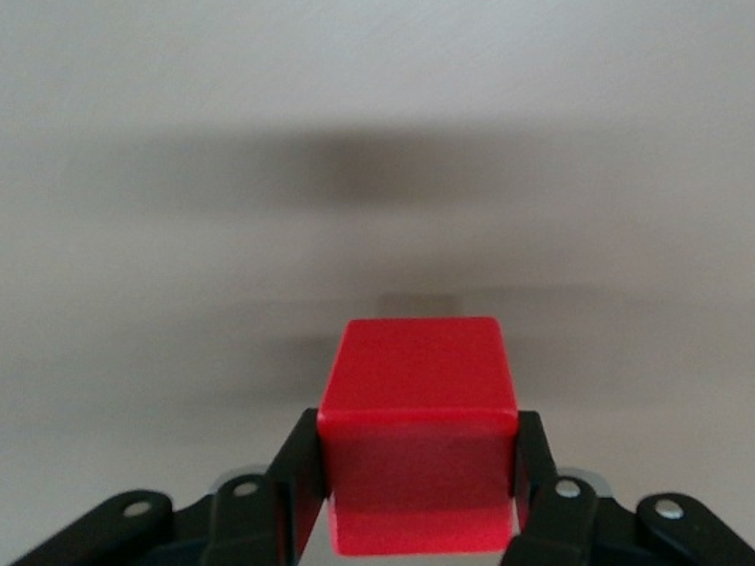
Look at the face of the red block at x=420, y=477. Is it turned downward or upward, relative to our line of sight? Down.
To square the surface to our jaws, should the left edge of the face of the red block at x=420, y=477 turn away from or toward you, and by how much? Turn it 2° away from me.
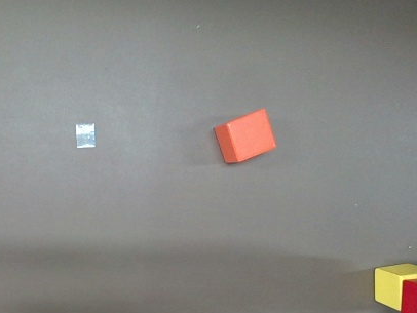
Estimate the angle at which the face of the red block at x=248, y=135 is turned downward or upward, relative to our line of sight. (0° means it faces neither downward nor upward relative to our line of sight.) 7° up.
